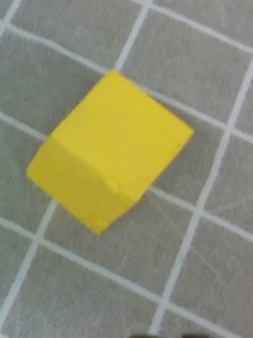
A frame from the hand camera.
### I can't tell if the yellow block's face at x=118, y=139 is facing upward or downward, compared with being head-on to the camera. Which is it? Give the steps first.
Normal (right, down, forward): x=0.36, y=-0.39, z=-0.85
Result: upward

